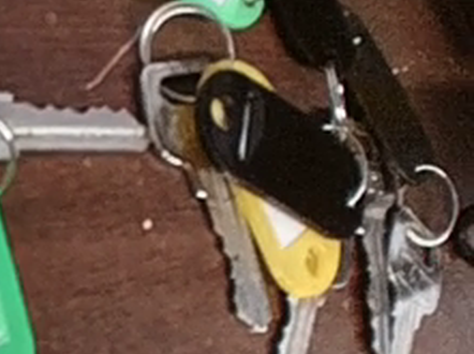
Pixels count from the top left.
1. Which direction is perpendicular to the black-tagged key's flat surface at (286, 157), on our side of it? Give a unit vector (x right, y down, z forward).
x=0.66, y=-0.21, z=-0.72
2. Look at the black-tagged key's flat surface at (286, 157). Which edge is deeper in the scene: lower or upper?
upper
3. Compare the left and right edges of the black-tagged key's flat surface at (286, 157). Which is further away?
right
